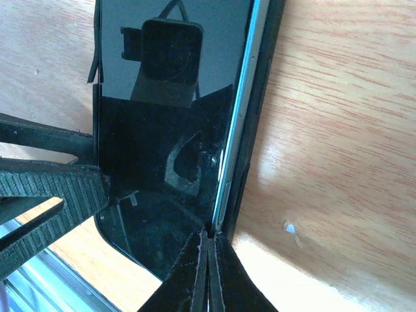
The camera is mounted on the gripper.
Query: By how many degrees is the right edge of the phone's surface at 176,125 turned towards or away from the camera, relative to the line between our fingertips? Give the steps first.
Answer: Normal (right, down, forward): (-0.48, 0.21, -0.85)
Line between the fingertips: (1.00, 0.00, 0.00)
Result: 29° towards
